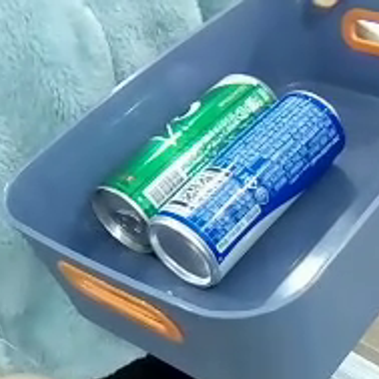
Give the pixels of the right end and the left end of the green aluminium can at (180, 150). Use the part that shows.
(261, 79) and (102, 225)
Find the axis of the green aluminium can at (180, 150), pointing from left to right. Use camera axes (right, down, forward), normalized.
[0.63, -0.63, 0.45]
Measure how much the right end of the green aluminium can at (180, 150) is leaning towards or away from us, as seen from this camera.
29° away
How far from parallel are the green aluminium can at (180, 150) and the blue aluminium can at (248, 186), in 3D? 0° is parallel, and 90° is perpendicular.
2°
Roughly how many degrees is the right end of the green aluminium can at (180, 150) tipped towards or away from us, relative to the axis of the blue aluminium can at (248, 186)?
2° towards
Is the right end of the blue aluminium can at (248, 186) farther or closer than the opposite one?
farther
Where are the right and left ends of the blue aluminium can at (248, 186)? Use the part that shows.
(331, 106) and (169, 267)
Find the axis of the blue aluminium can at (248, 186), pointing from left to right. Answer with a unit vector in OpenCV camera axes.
[0.62, -0.62, 0.48]
